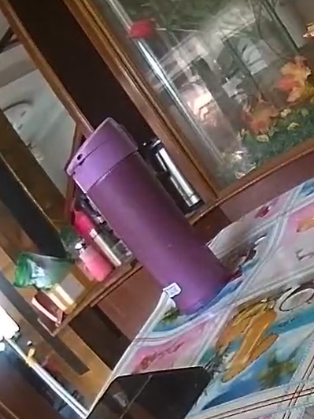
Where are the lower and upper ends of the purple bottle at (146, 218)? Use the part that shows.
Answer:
(213, 299) and (84, 137)
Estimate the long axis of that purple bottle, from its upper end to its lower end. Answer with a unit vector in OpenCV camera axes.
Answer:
x=0.63, y=0.77, z=0.02
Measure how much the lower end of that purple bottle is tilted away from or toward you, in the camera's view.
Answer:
away by 1 degree
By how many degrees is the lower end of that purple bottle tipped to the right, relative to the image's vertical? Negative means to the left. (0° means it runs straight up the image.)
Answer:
38
